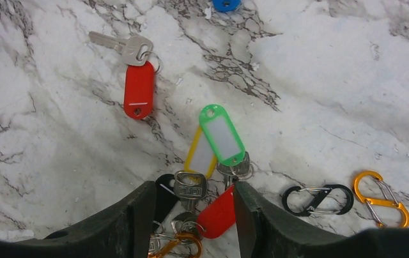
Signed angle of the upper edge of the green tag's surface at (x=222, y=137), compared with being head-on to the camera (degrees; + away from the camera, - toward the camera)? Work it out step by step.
Normal (right, down, forward): x=-0.06, y=0.00, z=-1.00
Result: -2
